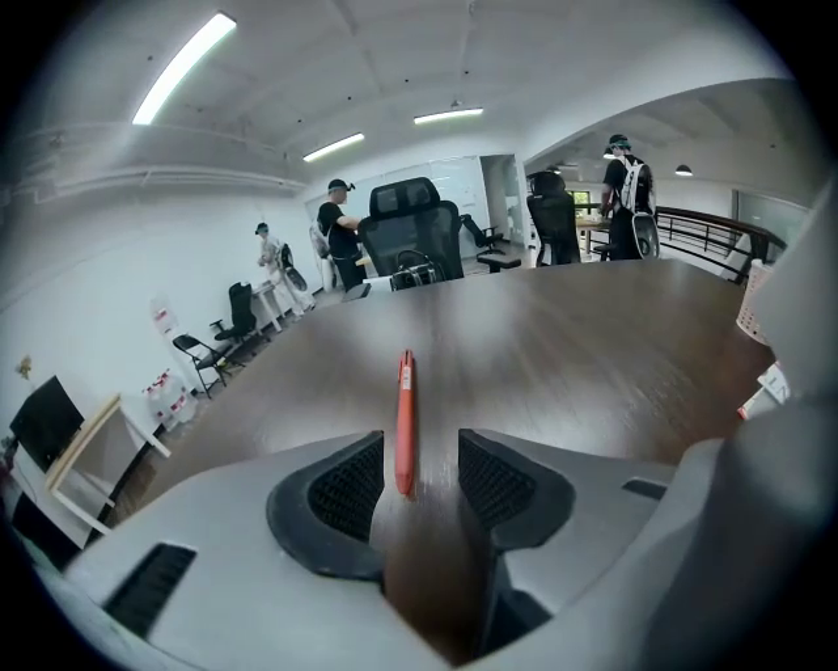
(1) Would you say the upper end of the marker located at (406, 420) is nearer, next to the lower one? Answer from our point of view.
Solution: nope
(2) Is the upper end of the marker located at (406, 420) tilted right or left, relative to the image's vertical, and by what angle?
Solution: right by 1 deg
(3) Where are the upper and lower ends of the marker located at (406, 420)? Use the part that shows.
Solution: (408, 349) and (405, 497)
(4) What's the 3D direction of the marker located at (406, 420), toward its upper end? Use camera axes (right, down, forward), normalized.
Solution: [-0.03, -0.50, 0.87]
